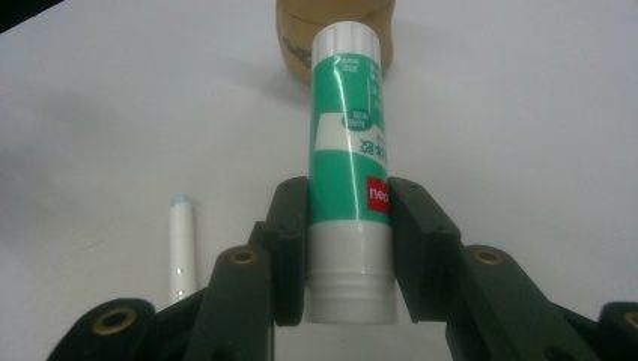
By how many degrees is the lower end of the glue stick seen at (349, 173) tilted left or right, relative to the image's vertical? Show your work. Ends: lower (354, 323); upper (344, 21)
Result: 2° right
